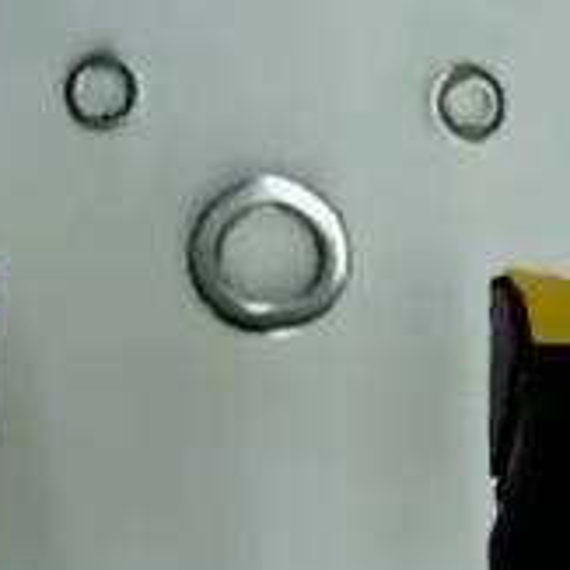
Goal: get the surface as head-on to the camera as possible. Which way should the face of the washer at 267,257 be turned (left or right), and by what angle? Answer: turn it 2° left
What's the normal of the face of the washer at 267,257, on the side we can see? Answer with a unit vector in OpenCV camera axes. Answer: x=0.05, y=0.03, z=-1.00
